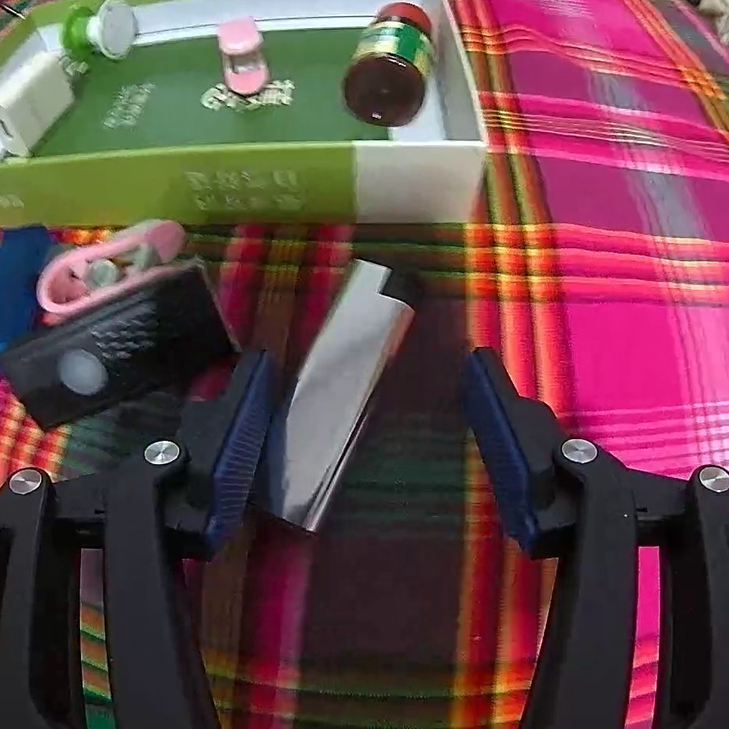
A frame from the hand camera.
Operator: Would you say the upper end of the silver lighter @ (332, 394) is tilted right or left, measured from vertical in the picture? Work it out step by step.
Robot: Ends: upper (388, 268); lower (274, 518)
Result: right
